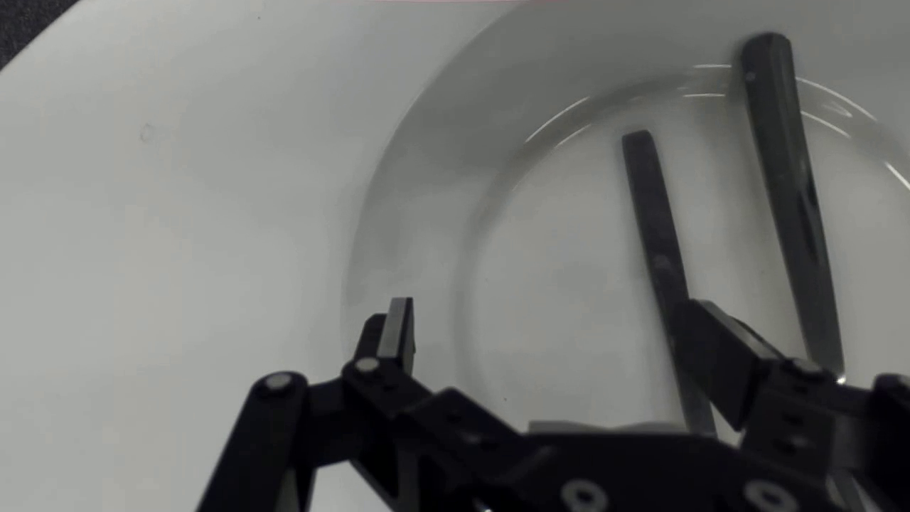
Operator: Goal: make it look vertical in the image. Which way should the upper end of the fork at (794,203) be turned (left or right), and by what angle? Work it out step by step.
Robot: Ends: upper (757,35); lower (832,376)
Result: turn it right by 12 deg
